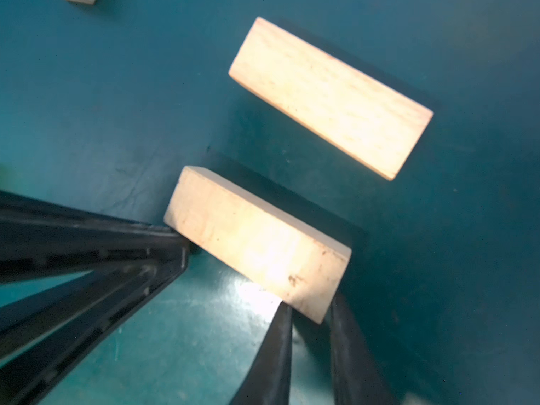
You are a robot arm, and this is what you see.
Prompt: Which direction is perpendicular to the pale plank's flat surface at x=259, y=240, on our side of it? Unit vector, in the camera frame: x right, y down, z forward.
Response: (-0.38, 0.05, -0.93)

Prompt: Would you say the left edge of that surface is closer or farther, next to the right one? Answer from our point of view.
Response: farther

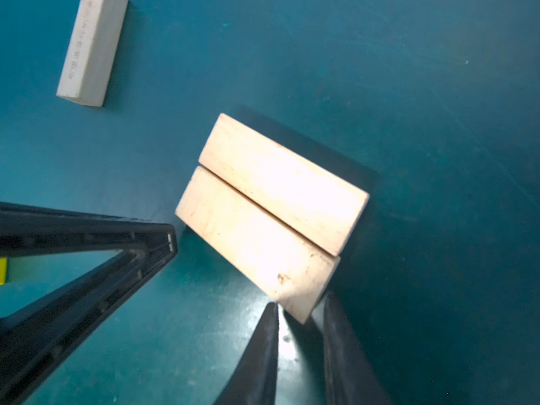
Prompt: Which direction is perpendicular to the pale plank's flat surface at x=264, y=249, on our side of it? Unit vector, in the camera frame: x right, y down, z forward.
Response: (-0.42, -0.09, -0.91)

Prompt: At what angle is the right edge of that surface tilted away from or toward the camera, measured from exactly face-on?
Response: 26° toward

